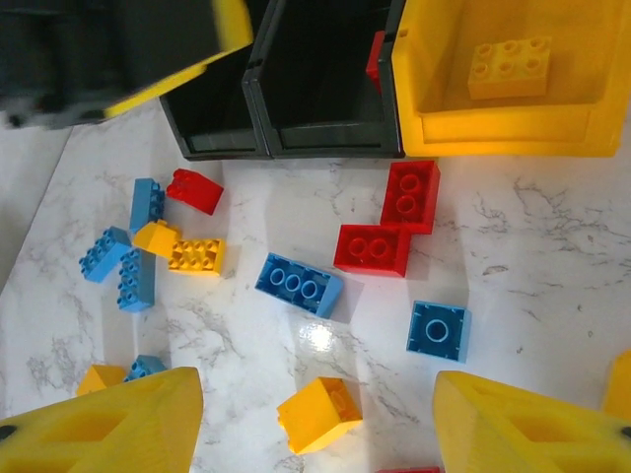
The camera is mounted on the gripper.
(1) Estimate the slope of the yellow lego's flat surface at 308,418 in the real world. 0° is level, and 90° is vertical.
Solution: 1 degree
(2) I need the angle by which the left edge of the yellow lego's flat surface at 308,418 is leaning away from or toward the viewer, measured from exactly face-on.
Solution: 32 degrees away
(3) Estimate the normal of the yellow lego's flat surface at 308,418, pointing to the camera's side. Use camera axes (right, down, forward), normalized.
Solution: [-0.51, -0.32, -0.80]
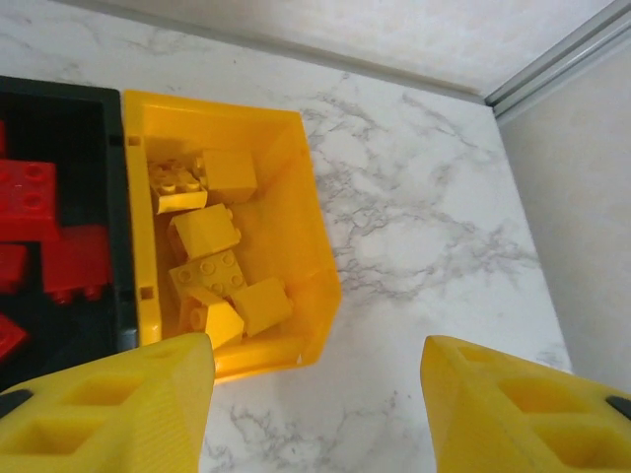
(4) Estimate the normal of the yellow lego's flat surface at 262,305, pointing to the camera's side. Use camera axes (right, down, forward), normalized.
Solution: [0.47, -0.33, -0.82]
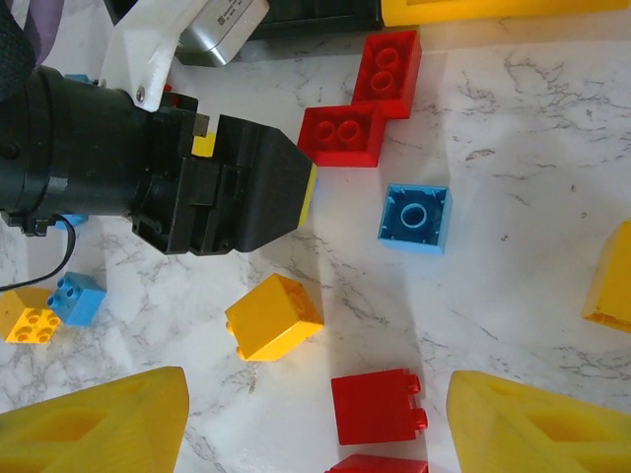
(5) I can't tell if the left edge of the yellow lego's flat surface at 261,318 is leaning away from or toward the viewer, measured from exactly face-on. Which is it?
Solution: away
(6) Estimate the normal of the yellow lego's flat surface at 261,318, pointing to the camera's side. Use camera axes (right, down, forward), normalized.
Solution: [-0.41, -0.27, -0.87]
